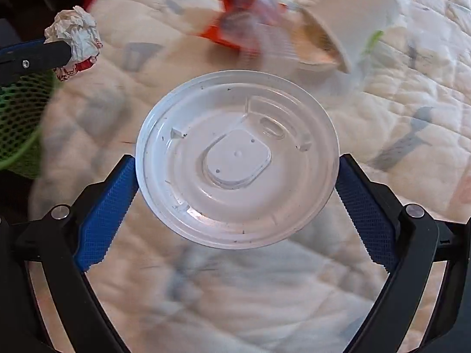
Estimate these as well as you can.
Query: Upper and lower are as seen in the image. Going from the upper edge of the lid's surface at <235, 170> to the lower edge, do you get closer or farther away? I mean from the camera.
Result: Closer
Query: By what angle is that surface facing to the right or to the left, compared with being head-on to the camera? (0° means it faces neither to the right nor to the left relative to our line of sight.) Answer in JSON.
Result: {"direction": "left", "degrees": 1}
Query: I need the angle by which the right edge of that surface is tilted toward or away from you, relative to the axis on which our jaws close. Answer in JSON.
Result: {"direction": "toward", "degrees": 2}
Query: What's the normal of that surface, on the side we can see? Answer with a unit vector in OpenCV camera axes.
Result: x=-0.02, y=-0.23, z=-0.97
